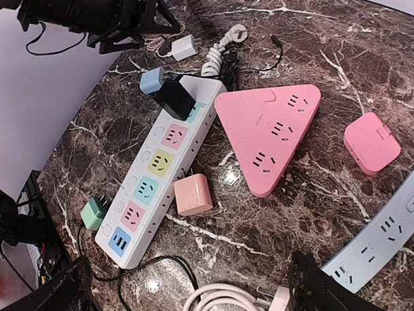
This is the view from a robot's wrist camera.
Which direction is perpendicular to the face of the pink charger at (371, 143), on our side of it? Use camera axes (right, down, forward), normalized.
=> (-0.39, -0.36, -0.85)
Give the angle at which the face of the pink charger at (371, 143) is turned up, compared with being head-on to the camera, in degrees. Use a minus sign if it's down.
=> 24
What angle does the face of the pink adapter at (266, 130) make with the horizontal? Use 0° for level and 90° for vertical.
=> 11 deg.
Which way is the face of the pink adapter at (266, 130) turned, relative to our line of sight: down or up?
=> Up.
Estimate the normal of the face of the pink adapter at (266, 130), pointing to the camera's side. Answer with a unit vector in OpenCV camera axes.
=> (-0.25, -0.27, -0.93)
